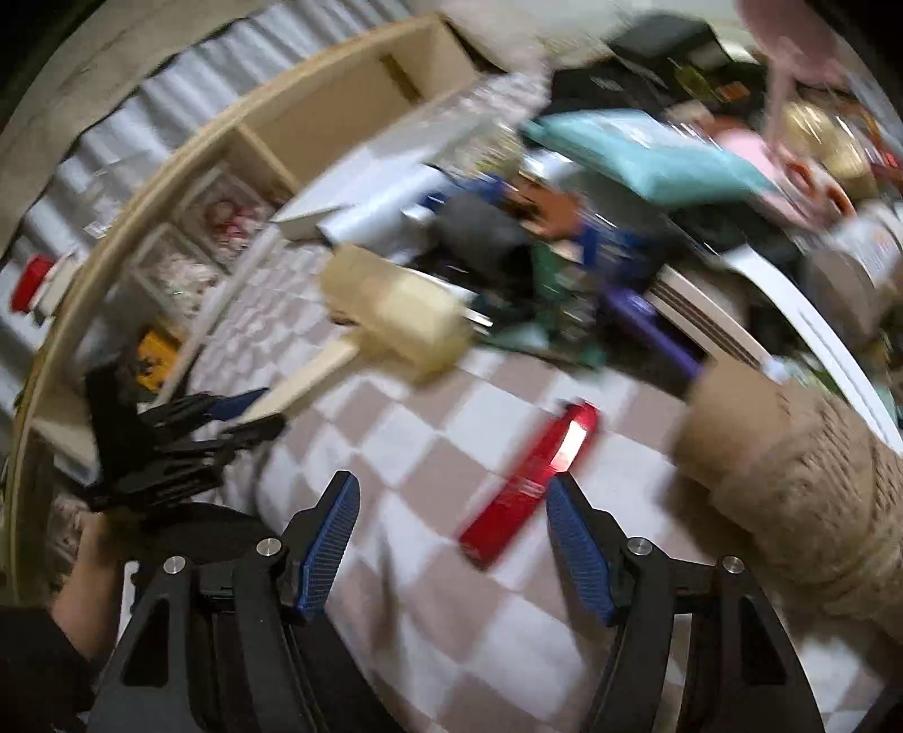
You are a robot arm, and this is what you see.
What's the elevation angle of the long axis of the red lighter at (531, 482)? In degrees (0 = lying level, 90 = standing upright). 3 degrees.
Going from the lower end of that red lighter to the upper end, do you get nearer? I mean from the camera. No.
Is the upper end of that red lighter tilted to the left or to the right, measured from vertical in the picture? Right.
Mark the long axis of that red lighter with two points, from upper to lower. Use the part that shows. (589, 403) and (467, 558)
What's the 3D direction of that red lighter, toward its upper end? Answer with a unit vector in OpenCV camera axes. x=0.65, y=-0.71, z=0.28
